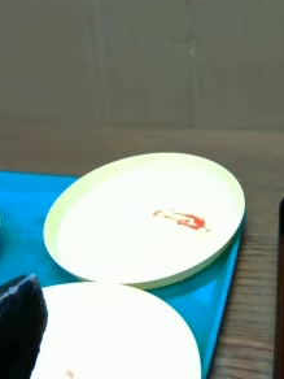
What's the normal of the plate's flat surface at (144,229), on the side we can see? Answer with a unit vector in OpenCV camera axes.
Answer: [-0.14, -0.82, -0.56]
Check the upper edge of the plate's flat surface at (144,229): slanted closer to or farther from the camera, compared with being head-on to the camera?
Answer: Farther
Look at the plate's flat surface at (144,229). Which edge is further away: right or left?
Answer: Left
